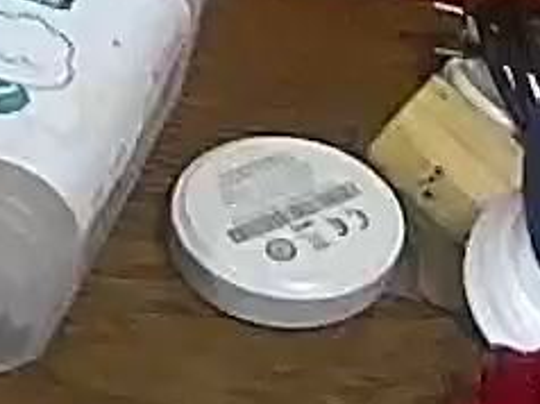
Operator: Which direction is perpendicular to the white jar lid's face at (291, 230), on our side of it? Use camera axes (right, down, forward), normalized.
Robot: x=0.17, y=-0.68, z=-0.71
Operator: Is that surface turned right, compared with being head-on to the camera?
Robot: Yep.
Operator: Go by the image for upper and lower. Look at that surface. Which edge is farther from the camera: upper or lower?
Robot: Upper.
